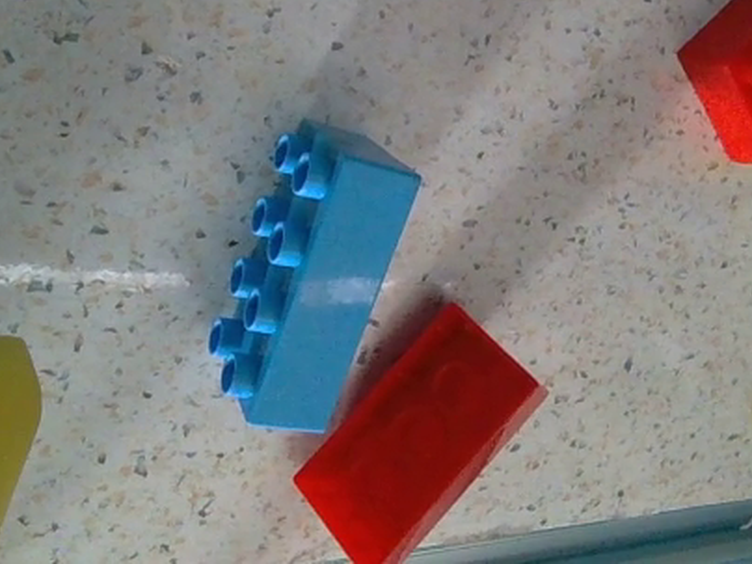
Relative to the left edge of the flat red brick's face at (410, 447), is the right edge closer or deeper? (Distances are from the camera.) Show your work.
Normal (right, down, forward): (-0.39, -0.30, -0.87)
Result: Closer
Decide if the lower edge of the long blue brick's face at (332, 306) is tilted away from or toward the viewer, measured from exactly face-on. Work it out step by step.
Normal (right, down, forward): (0.34, 0.43, -0.84)
Result: Away
